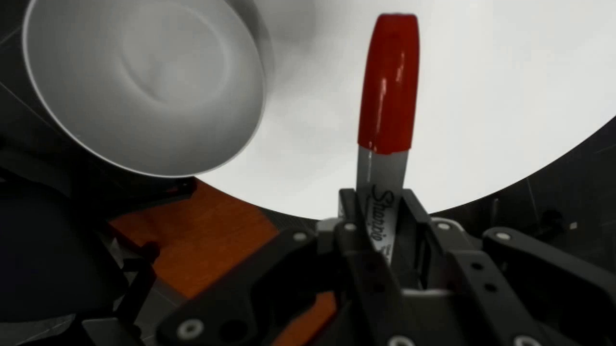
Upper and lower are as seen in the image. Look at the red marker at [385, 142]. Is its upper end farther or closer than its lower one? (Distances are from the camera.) closer
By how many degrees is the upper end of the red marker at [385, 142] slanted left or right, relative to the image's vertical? 5 degrees right
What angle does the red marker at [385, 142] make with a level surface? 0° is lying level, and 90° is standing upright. 15 degrees
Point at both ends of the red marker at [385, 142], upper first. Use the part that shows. [396, 14] and [375, 261]
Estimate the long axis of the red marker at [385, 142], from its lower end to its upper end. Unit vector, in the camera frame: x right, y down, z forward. (0.00, -0.93, -0.38)
